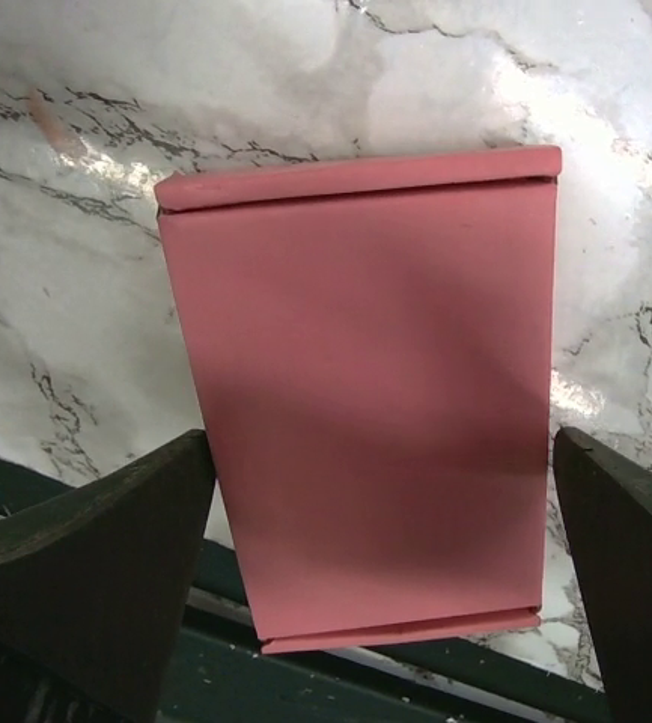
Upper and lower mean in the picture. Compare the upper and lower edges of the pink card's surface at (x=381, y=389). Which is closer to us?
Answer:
upper
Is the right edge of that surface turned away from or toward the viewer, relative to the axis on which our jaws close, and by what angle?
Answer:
5 degrees away
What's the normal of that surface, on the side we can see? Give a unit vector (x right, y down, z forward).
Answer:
(-0.03, 0.39, -0.92)
